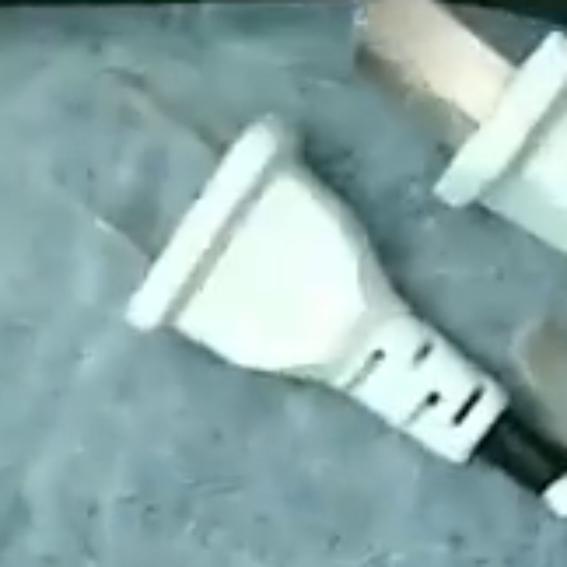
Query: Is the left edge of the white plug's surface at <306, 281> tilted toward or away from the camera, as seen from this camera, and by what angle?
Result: 3 deg away
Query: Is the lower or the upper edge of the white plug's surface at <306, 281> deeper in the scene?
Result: lower
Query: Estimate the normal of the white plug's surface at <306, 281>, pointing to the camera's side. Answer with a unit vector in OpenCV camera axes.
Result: (-0.07, 0.18, -0.98)
